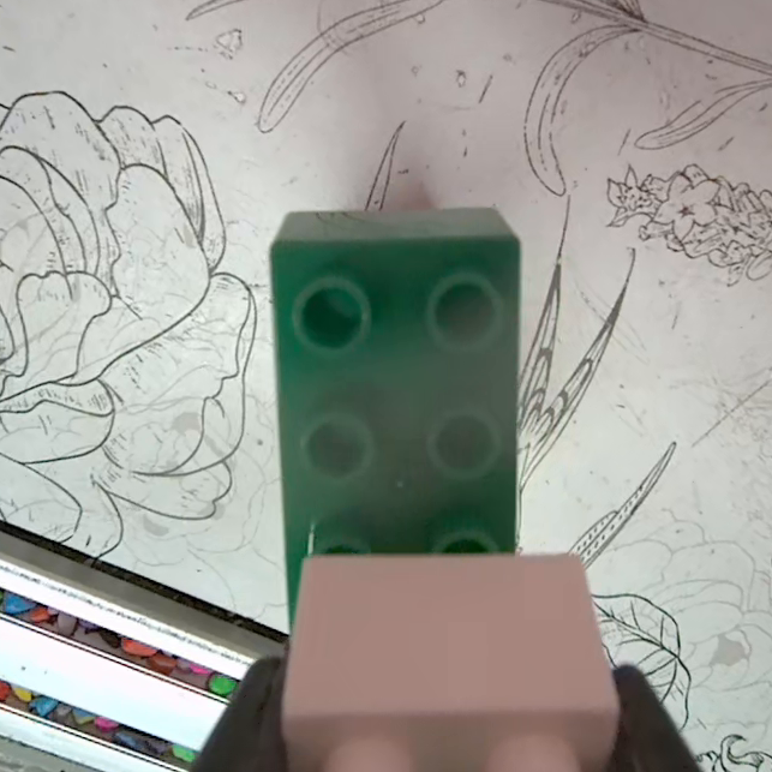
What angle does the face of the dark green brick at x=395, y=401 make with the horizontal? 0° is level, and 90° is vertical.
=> 3 degrees
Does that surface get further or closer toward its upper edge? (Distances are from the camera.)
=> closer
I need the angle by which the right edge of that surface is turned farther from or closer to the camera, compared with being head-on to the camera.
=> 3 degrees farther
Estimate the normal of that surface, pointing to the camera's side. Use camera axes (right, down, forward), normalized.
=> [0.03, 0.35, -0.94]
